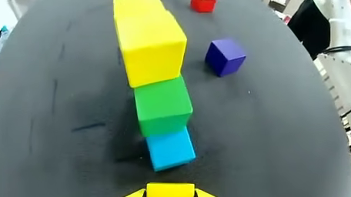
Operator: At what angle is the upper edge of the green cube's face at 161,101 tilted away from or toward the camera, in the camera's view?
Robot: away by 23°
